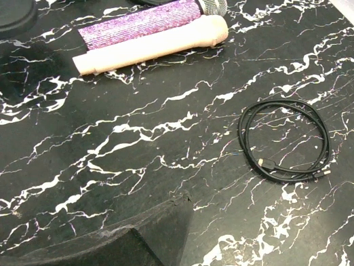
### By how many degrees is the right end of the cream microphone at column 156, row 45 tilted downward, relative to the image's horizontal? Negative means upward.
-16

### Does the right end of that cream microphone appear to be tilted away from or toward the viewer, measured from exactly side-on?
away

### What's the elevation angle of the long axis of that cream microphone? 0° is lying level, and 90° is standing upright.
5°

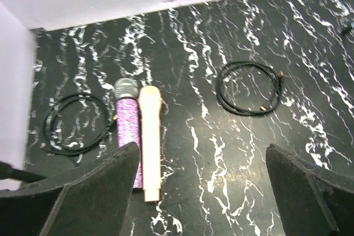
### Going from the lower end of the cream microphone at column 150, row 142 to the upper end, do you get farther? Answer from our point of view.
yes

